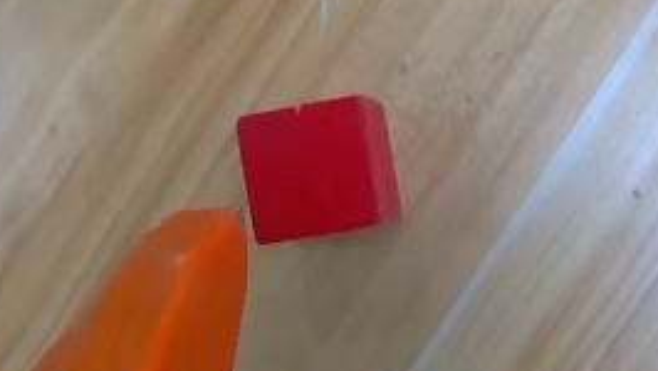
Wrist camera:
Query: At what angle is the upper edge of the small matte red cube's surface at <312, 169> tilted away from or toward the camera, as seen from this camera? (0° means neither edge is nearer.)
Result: toward by 3°
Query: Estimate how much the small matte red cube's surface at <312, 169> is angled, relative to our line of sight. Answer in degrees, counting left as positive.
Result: 12
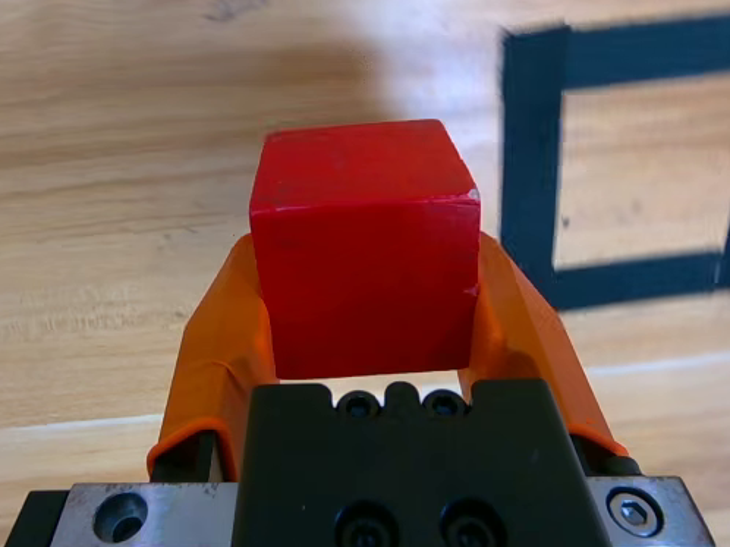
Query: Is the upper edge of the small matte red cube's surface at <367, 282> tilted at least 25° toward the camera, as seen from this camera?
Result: yes
